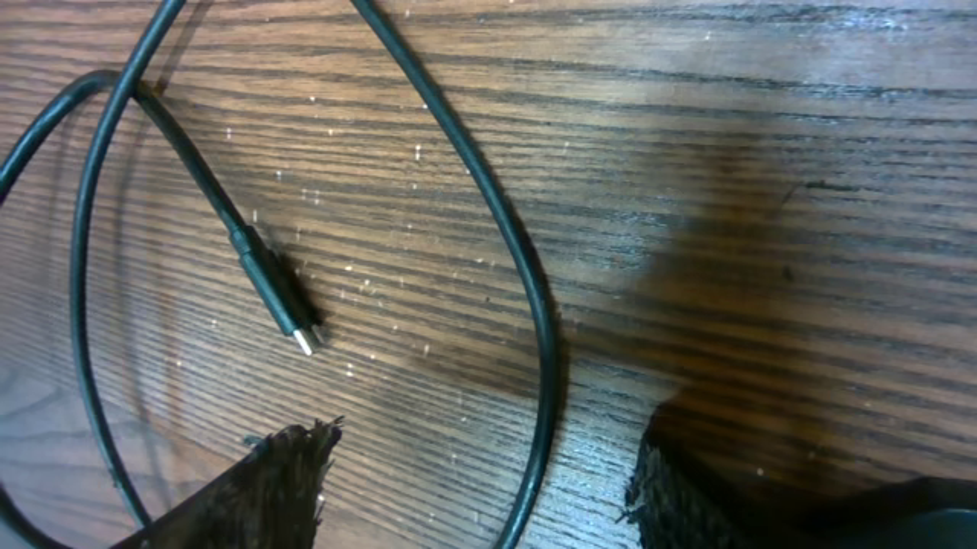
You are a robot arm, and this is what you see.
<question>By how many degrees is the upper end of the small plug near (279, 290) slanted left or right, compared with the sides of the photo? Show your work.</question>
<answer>Ends: upper (238, 228); lower (318, 349)
Result: 33° left.</answer>
